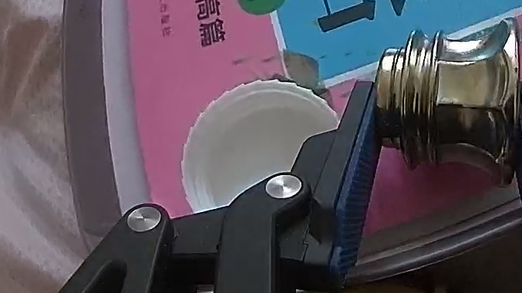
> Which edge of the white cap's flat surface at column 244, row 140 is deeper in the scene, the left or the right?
left
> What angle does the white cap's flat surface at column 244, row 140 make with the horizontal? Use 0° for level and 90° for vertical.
15 degrees
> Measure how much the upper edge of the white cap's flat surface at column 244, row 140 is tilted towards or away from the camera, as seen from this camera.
3 degrees towards
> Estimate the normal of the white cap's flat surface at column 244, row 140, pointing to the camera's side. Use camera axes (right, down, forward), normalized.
x=-0.18, y=0.06, z=-0.98
